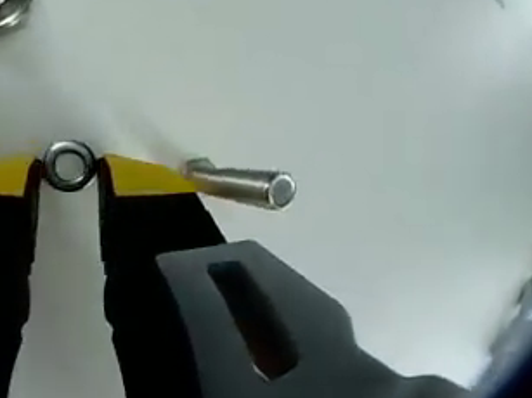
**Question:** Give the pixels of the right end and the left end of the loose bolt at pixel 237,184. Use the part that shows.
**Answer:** 294,196 and 180,170

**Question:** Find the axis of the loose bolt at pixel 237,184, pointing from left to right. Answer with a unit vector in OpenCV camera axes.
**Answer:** x=0.58, y=0.17, z=-0.80

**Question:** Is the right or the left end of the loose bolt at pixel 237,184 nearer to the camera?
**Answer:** Right.

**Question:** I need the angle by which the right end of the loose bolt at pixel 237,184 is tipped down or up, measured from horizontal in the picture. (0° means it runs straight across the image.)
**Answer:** 13 degrees down.

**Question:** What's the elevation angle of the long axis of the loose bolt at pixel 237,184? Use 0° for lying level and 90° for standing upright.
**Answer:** 86 degrees.

